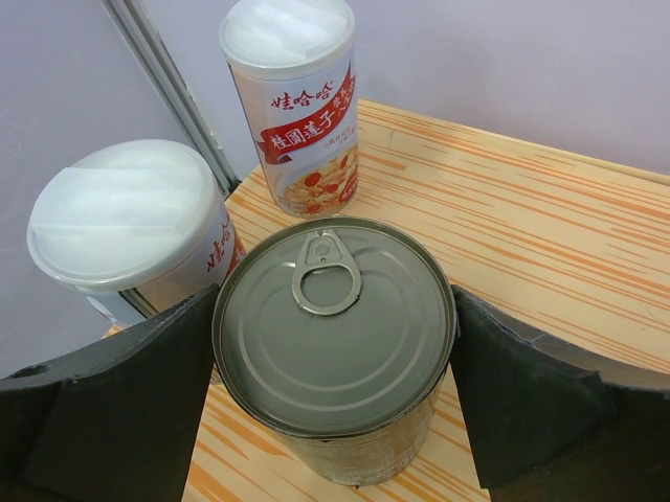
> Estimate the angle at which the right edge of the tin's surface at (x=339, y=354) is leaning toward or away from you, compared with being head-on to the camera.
7 degrees toward
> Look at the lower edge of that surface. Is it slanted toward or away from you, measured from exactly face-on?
Toward
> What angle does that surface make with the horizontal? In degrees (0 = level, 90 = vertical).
2 degrees
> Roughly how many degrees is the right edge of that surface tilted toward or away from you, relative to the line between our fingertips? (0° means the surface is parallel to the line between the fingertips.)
7 degrees toward
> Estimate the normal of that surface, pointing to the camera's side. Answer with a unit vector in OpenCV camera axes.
[-0.12, -0.57, -0.81]
